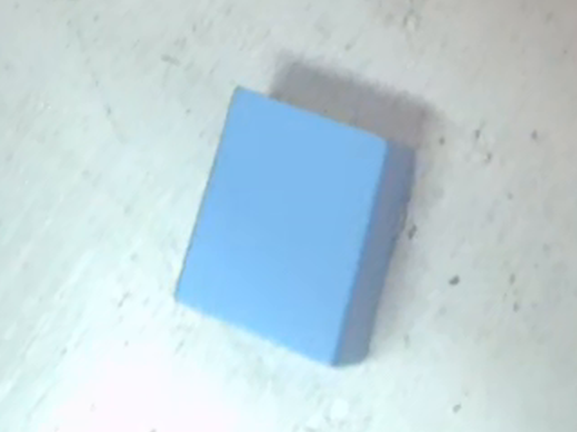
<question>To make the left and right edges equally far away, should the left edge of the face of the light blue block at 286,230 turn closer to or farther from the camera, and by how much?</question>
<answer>Turn it closer to the camera by 22°</answer>
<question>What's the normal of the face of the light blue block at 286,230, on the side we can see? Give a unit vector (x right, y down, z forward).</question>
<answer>(-0.37, 0.02, -0.93)</answer>
